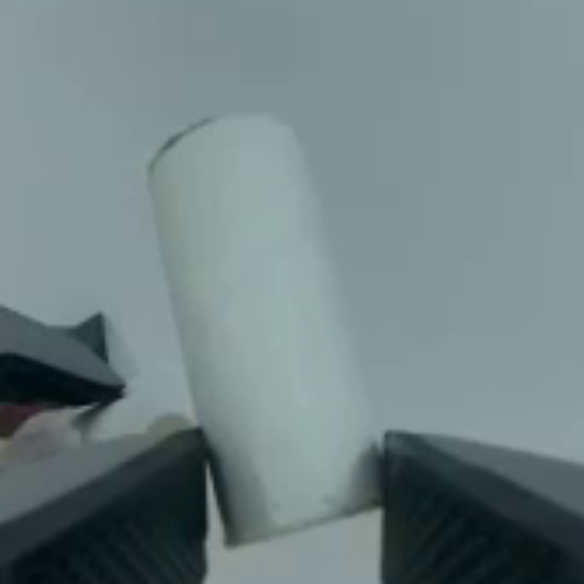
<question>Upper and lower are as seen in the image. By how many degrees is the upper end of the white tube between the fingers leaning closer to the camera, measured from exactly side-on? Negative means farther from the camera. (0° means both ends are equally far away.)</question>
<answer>-7</answer>
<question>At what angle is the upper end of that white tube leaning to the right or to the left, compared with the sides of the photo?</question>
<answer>left by 13 degrees</answer>
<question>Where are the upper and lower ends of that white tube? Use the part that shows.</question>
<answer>(215, 119) and (312, 526)</answer>
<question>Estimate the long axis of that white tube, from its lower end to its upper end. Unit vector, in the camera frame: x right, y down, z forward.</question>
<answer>x=-0.24, y=-0.96, z=0.14</answer>
